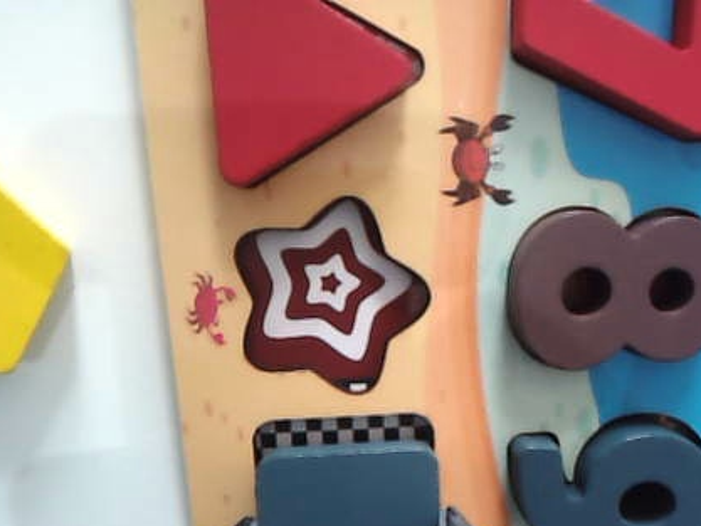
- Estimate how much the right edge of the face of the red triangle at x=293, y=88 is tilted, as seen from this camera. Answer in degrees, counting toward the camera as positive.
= 5
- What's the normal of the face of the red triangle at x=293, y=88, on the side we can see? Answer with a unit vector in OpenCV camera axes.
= (-0.02, 0.06, -1.00)
